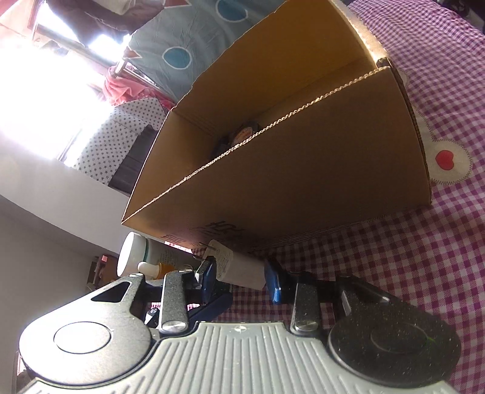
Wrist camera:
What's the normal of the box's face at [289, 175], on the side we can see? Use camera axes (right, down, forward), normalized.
x=-0.14, y=0.87, z=-0.46
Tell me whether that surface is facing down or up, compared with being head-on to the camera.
Down.
